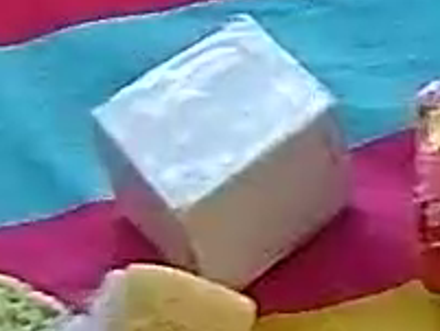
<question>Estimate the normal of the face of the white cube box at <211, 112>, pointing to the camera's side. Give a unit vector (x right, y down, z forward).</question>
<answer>(-0.19, -0.65, -0.74)</answer>
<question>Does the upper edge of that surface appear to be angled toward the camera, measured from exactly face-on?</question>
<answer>no</answer>
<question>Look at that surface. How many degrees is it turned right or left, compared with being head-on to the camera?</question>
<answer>left by 15 degrees</answer>
